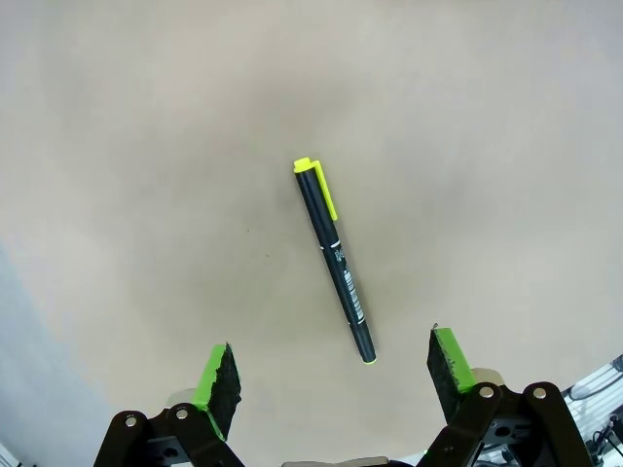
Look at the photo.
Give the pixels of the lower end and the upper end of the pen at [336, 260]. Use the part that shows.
[370, 363] and [302, 158]

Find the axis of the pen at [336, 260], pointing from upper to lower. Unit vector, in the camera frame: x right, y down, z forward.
x=0.31, y=0.90, z=0.30

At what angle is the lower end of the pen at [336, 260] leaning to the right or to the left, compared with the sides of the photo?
18 degrees right

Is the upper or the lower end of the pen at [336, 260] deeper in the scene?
lower

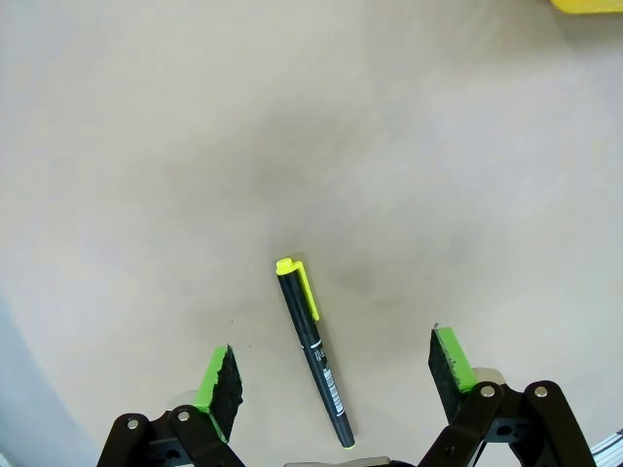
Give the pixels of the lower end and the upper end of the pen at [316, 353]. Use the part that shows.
[347, 449] and [286, 257]

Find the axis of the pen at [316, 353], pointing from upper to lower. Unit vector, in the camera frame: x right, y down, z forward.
x=0.26, y=0.95, z=0.20

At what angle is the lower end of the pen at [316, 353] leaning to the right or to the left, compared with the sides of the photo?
18 degrees right

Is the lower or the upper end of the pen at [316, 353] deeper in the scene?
lower

